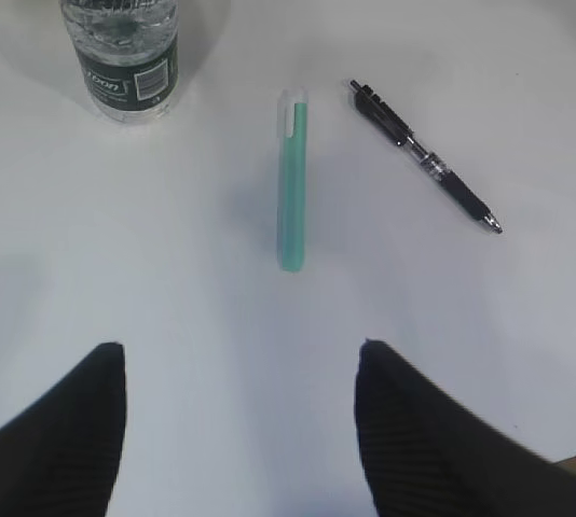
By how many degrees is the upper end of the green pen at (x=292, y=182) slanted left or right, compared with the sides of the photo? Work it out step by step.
Ends: upper (x=295, y=88); lower (x=290, y=271)
Result: 1° right
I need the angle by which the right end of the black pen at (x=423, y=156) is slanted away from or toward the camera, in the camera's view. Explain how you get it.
Ends: right (x=501, y=232); left (x=349, y=84)
Axis, left to right (right, down, forward): [0.69, 0.72, 0.01]
Result: 3° away from the camera
